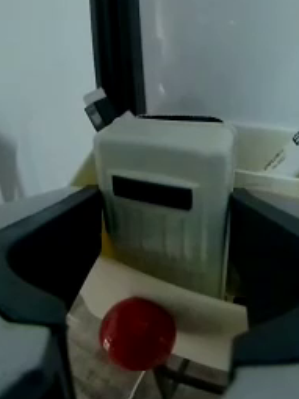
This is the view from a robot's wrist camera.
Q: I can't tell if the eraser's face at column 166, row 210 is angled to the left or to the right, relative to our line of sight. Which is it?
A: left
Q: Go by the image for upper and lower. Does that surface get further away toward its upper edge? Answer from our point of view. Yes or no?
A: no
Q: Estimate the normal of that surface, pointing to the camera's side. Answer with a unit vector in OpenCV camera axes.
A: [-0.40, 0.55, -0.73]
